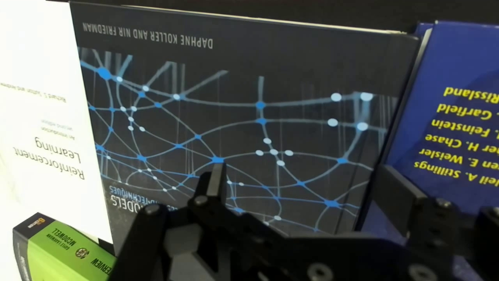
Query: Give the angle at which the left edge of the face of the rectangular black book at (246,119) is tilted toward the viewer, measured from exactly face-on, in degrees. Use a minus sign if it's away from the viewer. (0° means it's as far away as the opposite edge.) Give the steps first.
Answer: Normal (right, down, forward): [-0.33, 0.37, -0.87]
Result: -21
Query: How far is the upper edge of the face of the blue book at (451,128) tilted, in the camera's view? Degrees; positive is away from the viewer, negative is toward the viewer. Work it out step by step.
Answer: Normal (right, down, forward): [-0.30, 0.32, -0.90]
Result: -17
